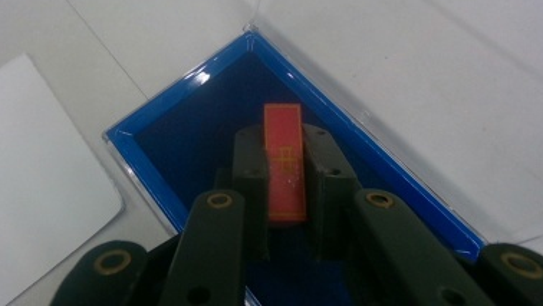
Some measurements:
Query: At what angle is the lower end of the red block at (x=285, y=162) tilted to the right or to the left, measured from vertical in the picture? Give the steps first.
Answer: Ends: lower (x=290, y=224); upper (x=280, y=103)
Result: 5° right
